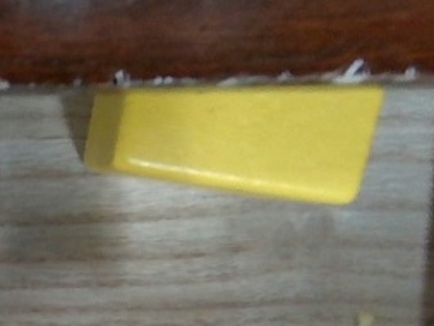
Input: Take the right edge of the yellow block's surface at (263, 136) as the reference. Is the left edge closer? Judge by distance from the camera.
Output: Yep.
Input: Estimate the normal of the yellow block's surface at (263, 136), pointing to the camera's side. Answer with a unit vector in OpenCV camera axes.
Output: [0.30, 0.09, -0.95]
